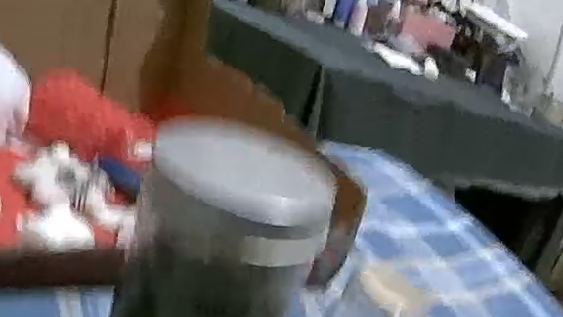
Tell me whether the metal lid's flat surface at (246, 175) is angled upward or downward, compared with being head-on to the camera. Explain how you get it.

Normal (right, down, forward): (0.29, -0.90, -0.33)
Result: up

